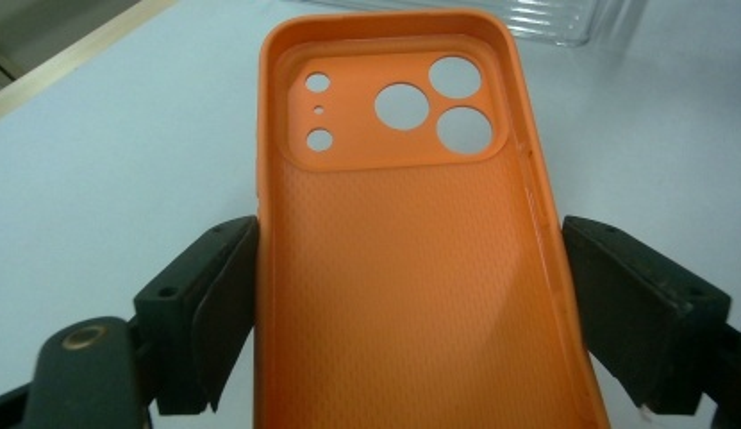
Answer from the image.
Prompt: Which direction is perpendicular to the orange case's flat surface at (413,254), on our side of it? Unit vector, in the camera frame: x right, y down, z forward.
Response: [0.01, -0.31, -0.95]

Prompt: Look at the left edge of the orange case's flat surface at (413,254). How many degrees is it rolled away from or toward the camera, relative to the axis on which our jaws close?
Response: Toward by 1°.

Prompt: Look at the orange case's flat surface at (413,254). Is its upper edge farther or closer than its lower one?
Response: Farther.

